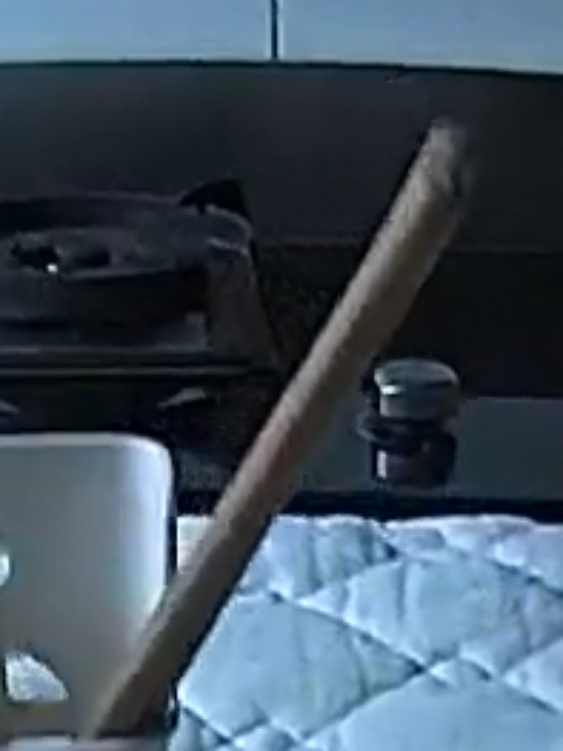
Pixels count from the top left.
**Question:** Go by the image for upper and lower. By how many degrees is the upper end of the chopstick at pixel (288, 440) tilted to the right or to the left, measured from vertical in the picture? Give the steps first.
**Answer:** Ends: upper (470, 134); lower (102, 747)
Result: To the right by 31 degrees

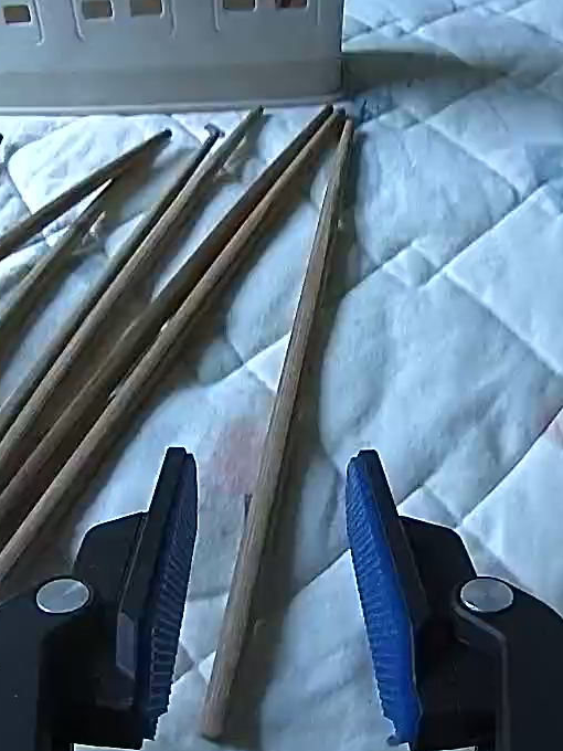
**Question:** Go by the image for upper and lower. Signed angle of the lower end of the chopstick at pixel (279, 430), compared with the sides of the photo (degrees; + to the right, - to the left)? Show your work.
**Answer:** Ends: lower (205, 737); upper (347, 119)
Result: -13

